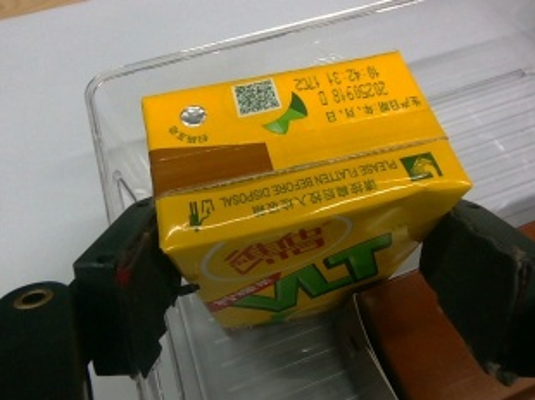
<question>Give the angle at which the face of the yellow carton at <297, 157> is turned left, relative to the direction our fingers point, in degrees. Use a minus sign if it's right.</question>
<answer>1</answer>
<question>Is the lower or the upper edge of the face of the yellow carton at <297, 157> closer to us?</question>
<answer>lower</answer>
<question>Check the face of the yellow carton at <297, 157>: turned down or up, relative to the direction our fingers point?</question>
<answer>up</answer>
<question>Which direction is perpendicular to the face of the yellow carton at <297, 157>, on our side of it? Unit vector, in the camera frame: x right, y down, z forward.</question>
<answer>(-0.01, -0.44, -0.90)</answer>
